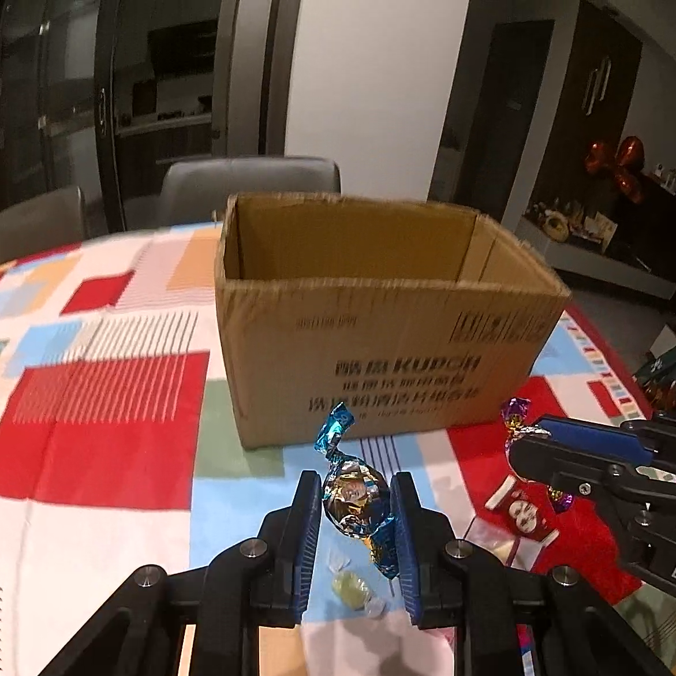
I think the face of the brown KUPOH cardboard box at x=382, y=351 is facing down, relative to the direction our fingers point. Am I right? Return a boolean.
true
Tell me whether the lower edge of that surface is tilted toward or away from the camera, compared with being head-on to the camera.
away from the camera
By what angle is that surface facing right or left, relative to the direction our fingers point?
right by 14 deg
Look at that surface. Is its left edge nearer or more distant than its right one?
nearer
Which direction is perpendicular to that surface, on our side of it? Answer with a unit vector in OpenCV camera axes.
x=0.17, y=0.66, z=-0.73
